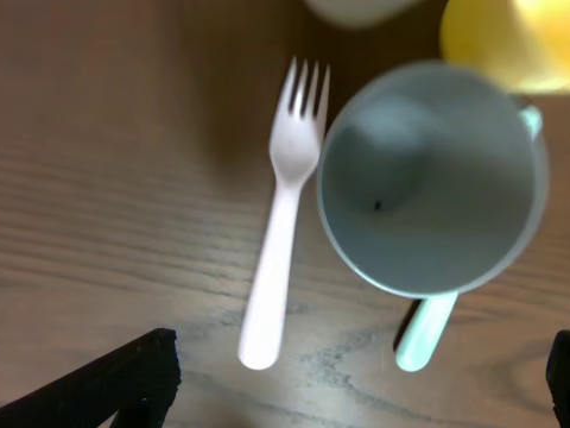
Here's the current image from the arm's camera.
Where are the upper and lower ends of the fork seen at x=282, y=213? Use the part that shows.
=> x=307, y=61 and x=258, y=369
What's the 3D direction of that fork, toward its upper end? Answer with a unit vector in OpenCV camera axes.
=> x=0.15, y=-0.97, z=-0.18
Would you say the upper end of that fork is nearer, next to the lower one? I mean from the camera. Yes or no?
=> Yes
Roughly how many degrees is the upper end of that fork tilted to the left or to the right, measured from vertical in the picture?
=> To the right by 9 deg
